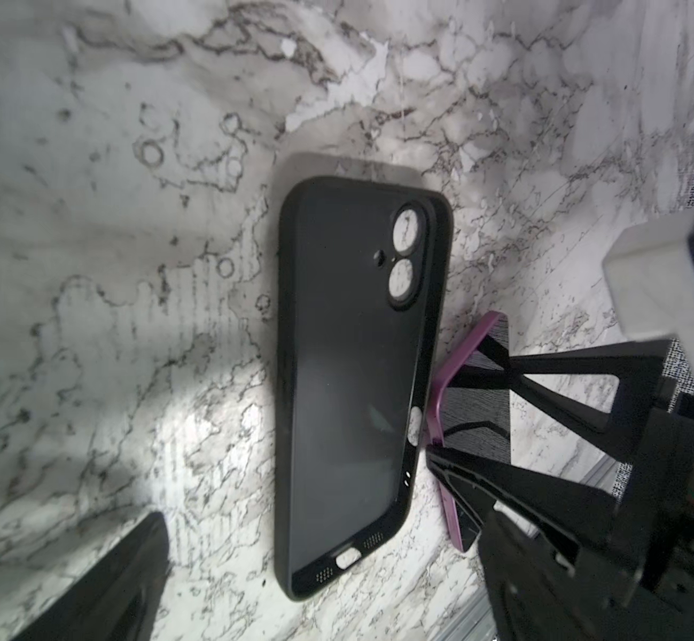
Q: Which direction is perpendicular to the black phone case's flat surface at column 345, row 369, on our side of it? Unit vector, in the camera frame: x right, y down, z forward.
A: x=0.65, y=0.25, z=-0.72
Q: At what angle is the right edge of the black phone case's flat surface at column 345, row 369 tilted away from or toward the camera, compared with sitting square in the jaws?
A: 36 degrees away from the camera
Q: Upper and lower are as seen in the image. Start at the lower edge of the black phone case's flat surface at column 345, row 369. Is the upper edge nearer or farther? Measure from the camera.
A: nearer
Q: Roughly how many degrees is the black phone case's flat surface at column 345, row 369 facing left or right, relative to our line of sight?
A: 43 degrees right
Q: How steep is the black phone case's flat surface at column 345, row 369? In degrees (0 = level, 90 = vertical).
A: 2 degrees
